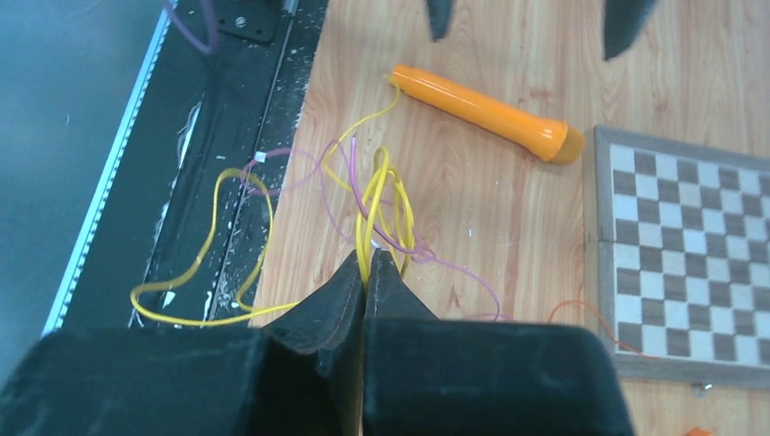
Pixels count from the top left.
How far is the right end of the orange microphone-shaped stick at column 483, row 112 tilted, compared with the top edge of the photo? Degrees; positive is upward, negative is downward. -23
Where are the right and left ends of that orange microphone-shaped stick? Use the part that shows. column 580, row 153 and column 392, row 72
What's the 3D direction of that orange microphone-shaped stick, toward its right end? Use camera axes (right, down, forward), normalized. (0.92, 0.38, 0.03)
